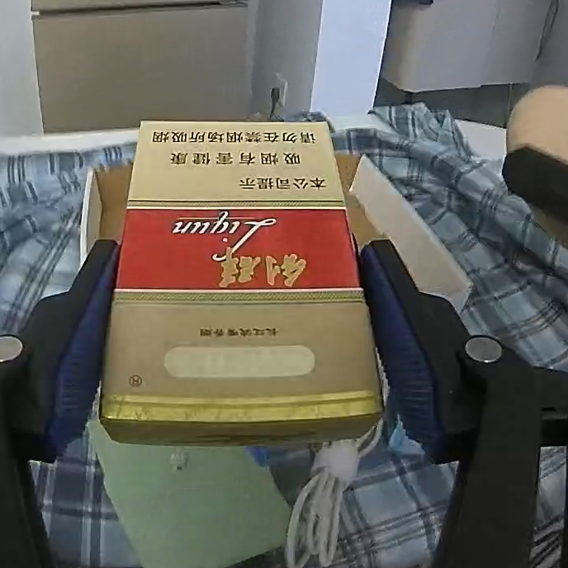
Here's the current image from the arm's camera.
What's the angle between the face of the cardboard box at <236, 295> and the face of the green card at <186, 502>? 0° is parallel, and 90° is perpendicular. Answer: 21 degrees
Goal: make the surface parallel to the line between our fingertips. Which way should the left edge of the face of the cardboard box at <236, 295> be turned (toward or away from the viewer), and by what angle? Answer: turn it away from the viewer by 1 degree
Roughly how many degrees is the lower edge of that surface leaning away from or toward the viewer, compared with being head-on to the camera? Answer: toward the viewer by 28 degrees
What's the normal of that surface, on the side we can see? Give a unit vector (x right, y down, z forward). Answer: (0.10, -0.49, -0.86)
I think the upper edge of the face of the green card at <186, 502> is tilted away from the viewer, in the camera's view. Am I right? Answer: yes
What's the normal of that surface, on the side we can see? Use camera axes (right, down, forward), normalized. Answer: (0.12, -0.77, -0.63)
